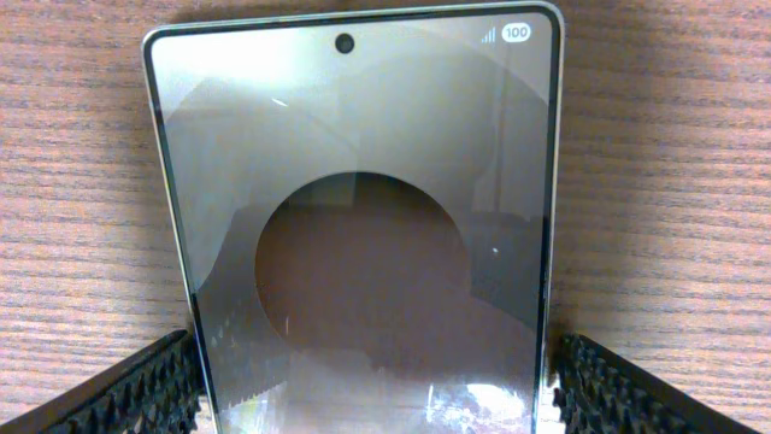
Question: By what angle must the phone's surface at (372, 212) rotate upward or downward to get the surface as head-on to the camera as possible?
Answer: Turn it up by 15°.

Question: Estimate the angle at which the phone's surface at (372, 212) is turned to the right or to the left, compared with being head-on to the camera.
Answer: Left by 4°.

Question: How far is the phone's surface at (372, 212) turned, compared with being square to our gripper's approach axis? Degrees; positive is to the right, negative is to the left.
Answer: -1

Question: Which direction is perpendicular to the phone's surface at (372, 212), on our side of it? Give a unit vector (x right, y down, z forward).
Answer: (-0.03, 0.26, -0.96)

